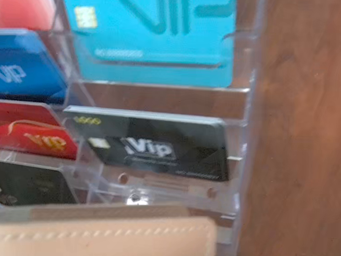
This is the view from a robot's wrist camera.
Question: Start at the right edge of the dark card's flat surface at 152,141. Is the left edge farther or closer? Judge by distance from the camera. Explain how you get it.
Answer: Normal (right, down, forward): [-0.26, 0.80, -0.54]
Result: farther

